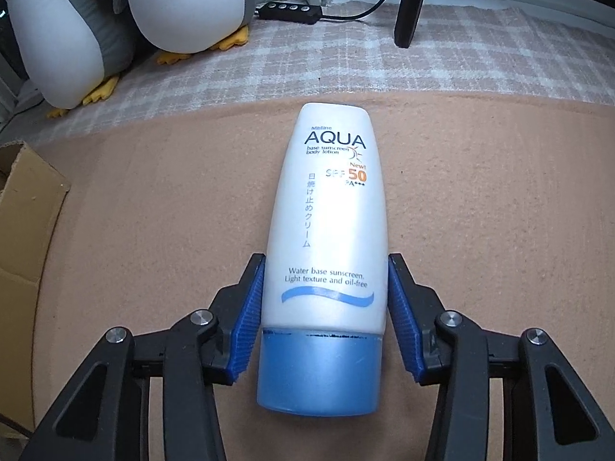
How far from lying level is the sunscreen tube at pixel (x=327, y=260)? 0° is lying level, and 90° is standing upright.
2 degrees.

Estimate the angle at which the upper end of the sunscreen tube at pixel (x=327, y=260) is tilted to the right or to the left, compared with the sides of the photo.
Right by 3 degrees.

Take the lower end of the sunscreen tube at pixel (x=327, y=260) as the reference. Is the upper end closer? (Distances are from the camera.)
No.

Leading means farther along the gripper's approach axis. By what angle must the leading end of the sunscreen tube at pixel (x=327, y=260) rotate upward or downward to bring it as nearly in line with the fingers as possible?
Turn it down by 43 degrees.

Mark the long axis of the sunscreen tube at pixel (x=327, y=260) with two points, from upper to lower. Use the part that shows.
(x=333, y=103) and (x=319, y=415)

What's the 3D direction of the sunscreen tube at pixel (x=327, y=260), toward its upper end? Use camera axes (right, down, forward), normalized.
x=0.07, y=-0.92, z=0.38

